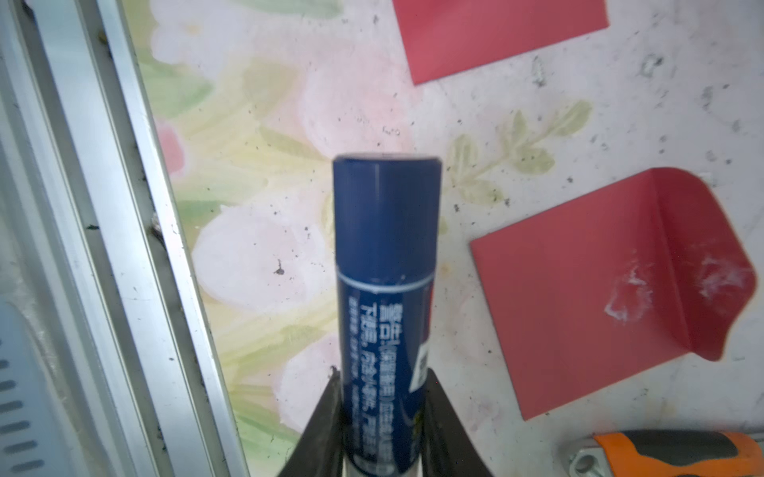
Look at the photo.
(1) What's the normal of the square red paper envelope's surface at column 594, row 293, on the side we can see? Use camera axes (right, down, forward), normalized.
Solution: (0.05, 0.12, -0.99)
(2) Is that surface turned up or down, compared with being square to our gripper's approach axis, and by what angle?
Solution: 21° up
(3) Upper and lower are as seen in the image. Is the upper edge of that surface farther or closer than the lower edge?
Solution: closer
